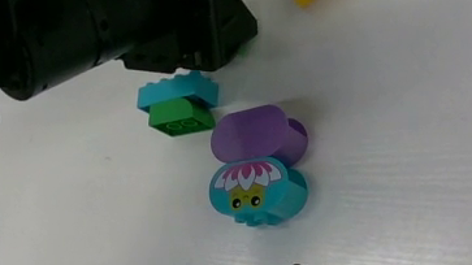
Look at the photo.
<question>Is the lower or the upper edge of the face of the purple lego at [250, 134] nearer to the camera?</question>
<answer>lower</answer>
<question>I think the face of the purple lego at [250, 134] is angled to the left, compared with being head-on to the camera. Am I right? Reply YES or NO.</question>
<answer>YES</answer>
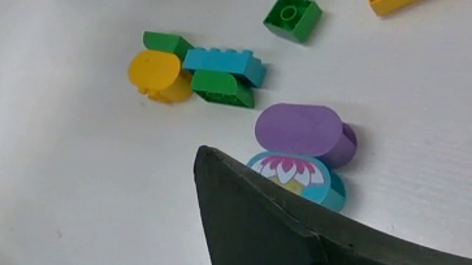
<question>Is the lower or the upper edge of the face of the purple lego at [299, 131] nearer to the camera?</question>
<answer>lower</answer>
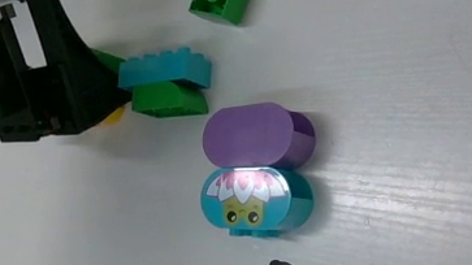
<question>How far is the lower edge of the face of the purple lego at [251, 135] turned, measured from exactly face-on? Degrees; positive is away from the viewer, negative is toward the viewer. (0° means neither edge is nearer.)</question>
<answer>-10</answer>
